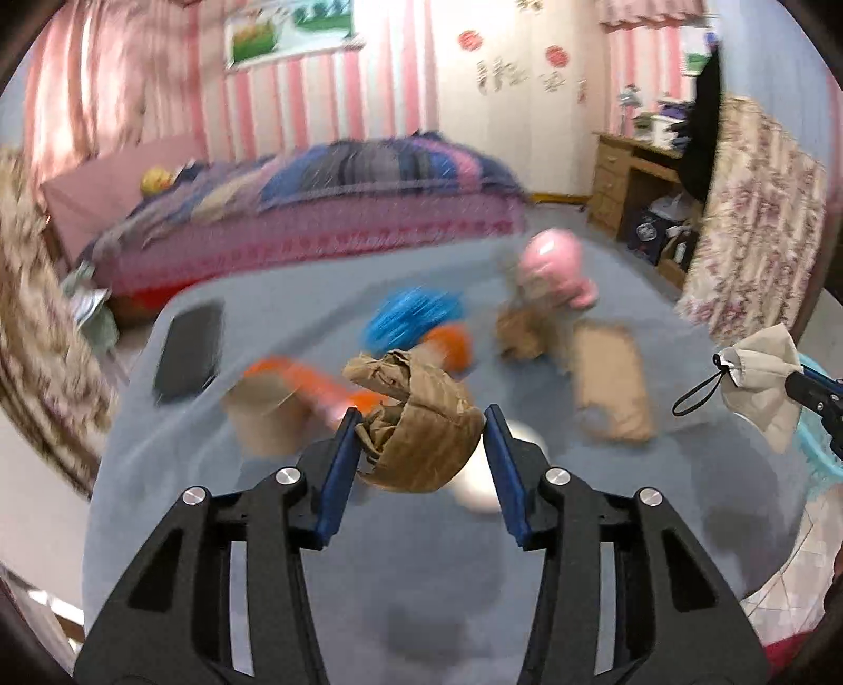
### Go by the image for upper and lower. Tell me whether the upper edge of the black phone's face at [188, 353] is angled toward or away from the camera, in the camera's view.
away

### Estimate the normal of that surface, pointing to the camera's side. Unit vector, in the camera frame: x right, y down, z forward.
[-0.01, -0.74, -0.67]

